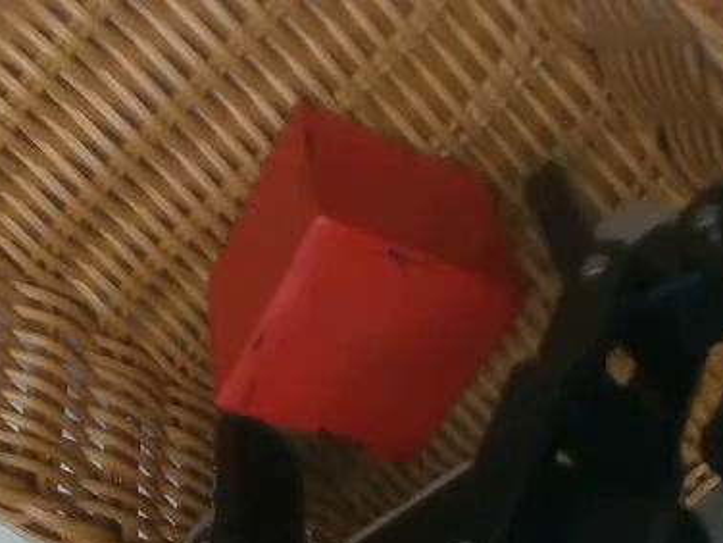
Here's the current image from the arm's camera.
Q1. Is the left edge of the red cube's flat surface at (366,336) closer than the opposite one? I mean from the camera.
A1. Yes

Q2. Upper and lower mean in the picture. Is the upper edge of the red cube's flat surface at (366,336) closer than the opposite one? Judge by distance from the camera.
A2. Yes

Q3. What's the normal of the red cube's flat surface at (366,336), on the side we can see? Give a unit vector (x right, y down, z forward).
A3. (0.12, 0.55, -0.82)

